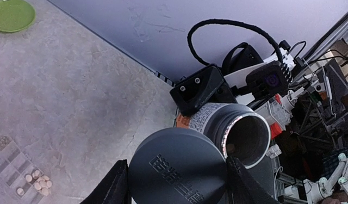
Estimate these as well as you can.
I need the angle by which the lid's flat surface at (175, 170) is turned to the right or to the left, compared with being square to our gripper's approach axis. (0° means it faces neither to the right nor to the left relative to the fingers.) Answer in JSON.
{"direction": "right", "degrees": 3}
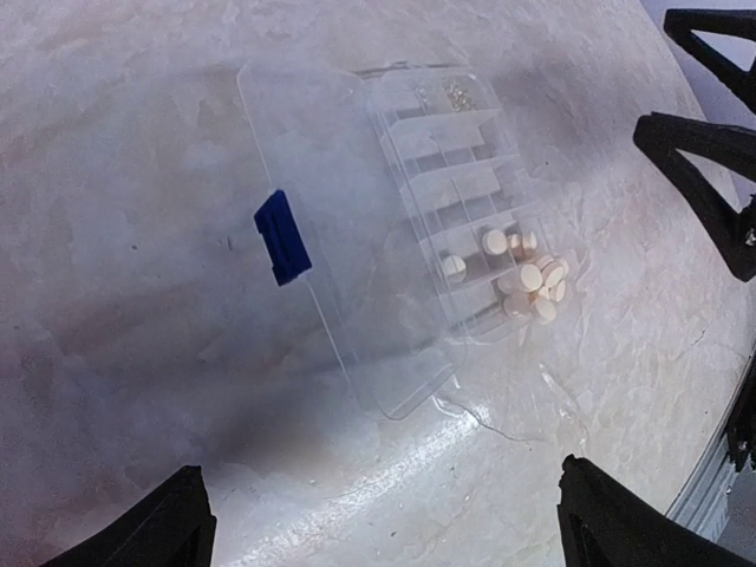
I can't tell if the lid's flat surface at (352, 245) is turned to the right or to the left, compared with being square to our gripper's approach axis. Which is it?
Right.
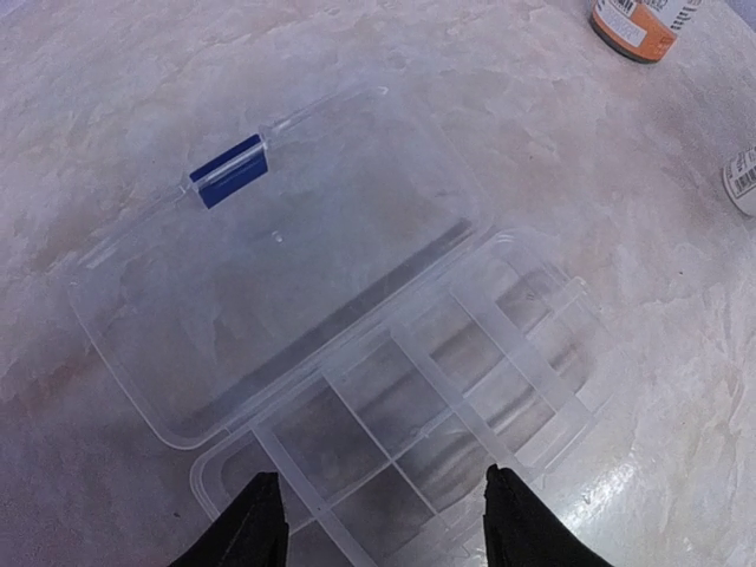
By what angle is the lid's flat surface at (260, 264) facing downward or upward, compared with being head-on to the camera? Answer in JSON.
{"direction": "up", "degrees": 21}
